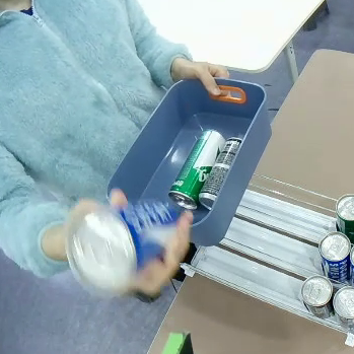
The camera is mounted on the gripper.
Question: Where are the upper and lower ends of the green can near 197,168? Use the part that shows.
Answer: 216,131 and 178,205

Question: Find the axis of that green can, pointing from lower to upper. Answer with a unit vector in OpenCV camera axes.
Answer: (0.44, -0.83, 0.33)

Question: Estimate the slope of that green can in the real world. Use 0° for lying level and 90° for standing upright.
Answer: 2°.

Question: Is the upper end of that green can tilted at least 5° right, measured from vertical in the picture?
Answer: Yes.

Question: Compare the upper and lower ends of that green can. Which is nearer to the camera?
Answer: Lower.

